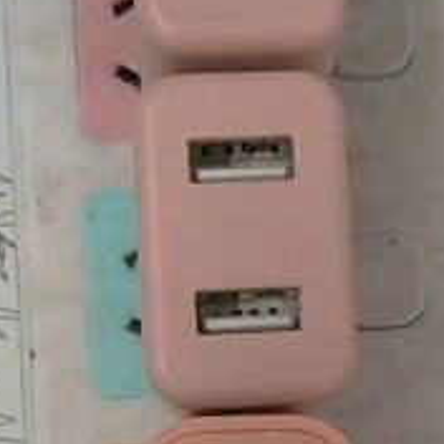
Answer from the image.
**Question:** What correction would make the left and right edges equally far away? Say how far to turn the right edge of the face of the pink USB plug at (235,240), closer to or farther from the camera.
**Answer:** turn it closer to the camera by 1°

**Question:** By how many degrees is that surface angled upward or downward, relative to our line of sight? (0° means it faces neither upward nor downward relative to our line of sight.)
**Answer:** up by 11°

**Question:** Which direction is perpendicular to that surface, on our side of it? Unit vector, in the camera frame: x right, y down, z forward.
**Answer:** (0.01, -0.21, -0.98)

